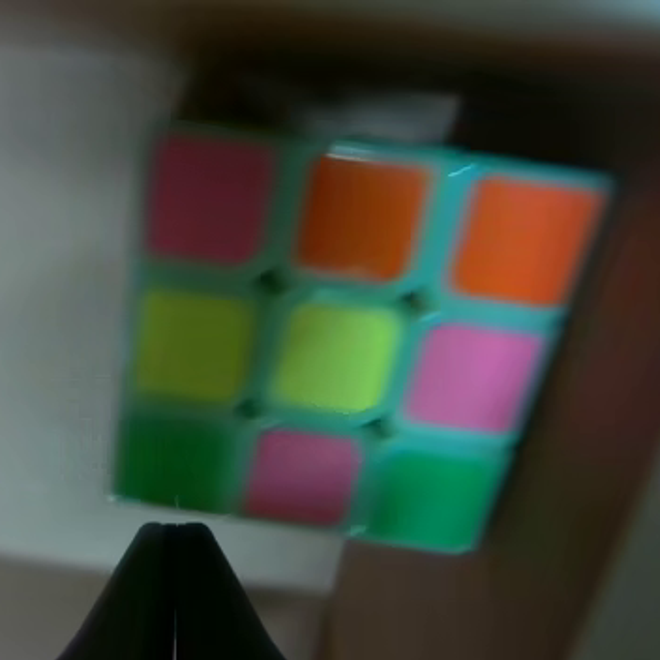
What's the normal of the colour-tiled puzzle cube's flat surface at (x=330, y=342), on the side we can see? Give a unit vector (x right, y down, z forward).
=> [0.17, 0.34, -0.93]
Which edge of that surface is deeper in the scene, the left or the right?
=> the right edge
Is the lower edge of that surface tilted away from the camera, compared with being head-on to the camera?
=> yes
